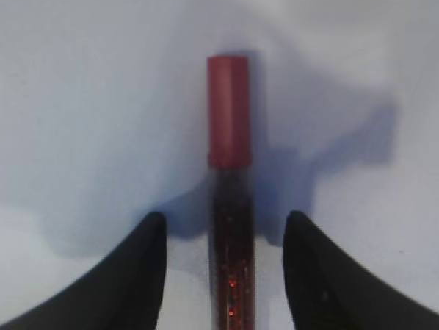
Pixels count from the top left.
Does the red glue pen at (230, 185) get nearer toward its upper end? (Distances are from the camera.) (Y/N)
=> Y
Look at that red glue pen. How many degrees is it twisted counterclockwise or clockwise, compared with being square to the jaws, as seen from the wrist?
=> counterclockwise by 3°
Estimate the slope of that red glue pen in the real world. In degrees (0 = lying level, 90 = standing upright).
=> 2°
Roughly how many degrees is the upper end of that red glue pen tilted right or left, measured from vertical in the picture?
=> left by 2°
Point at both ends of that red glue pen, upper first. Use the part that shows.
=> (226, 55) and (235, 329)
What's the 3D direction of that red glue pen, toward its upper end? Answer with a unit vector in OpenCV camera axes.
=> x=-0.04, y=-0.97, z=-0.26
